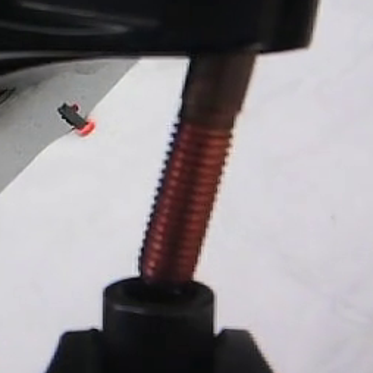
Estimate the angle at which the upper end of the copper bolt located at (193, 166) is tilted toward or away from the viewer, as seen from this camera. 12° toward
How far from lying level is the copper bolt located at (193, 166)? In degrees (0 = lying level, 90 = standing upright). 38°
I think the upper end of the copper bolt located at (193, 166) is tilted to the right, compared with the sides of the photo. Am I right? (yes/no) Yes
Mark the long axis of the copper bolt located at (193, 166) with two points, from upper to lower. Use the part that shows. (227, 46) and (160, 286)
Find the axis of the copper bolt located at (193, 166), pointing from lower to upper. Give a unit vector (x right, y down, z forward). x=0.26, y=-0.94, z=-0.24
